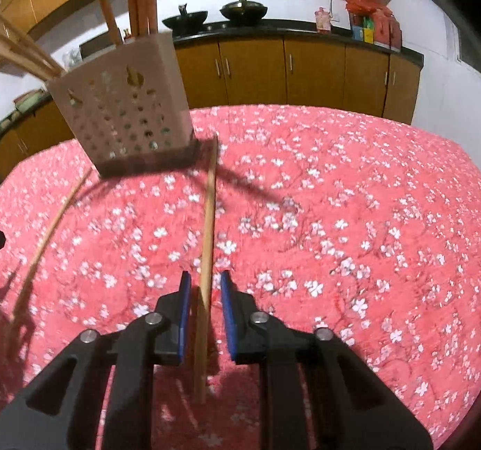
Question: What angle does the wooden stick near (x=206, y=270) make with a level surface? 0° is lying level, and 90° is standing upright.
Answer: 0 degrees

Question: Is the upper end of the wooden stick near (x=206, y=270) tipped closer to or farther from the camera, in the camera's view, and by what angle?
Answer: farther from the camera by 40 degrees

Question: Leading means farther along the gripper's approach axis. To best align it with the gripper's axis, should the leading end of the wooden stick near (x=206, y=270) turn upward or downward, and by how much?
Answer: turn it downward by 37 degrees

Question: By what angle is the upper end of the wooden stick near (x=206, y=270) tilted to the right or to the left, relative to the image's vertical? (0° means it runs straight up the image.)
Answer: to the right by 4 degrees

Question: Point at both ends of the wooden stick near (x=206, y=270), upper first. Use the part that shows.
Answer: (x=214, y=135) and (x=197, y=403)

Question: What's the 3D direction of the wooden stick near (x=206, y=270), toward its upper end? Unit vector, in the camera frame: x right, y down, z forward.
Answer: x=-0.04, y=-0.79, z=0.61

